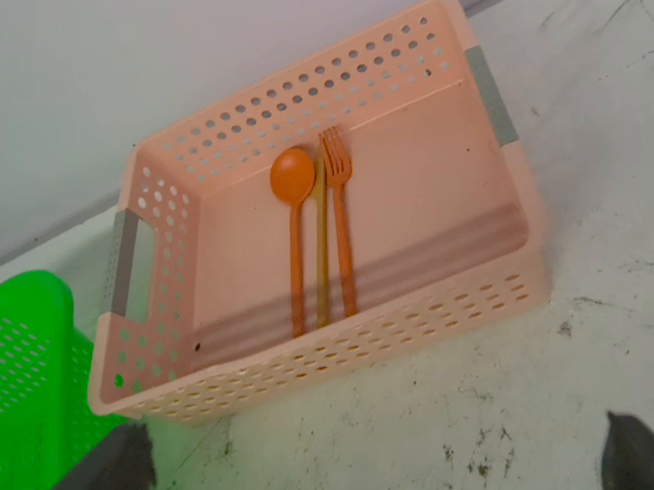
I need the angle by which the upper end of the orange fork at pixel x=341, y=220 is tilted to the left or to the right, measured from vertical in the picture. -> To the left by 5 degrees.
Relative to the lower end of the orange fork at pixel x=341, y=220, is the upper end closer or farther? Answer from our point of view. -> Farther.
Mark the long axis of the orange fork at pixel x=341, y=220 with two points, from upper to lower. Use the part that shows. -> x=333, y=127 and x=350, y=316
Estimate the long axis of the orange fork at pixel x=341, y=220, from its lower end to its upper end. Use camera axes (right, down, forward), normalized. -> x=-0.07, y=-0.86, z=0.50
